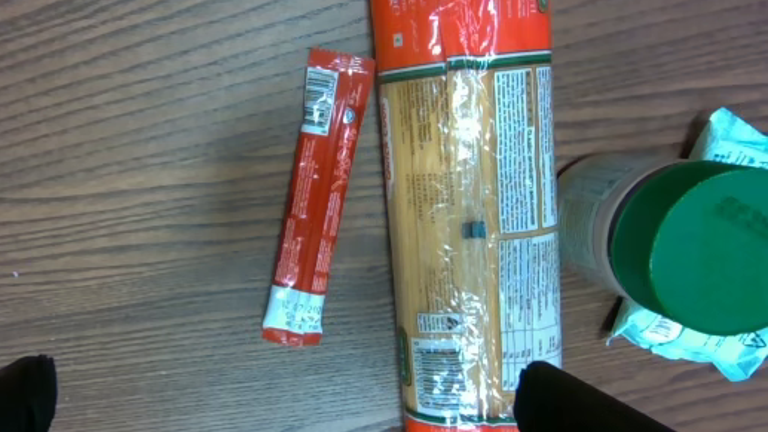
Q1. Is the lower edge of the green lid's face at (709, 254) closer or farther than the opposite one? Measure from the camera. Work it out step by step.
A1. Normal (right, down, forward): x=0.18, y=0.16, z=-0.97
Result: farther

